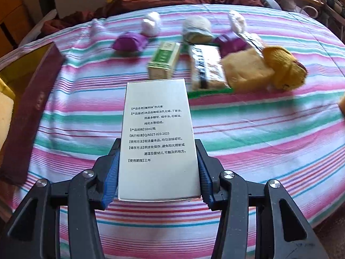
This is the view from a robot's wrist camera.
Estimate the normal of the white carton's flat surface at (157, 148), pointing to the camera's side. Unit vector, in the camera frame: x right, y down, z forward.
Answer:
(-0.01, -0.46, -0.89)
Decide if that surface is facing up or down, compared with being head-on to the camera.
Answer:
up
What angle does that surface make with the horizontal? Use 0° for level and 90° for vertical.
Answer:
2 degrees
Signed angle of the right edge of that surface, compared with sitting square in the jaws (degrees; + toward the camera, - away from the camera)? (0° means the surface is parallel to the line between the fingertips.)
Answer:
5
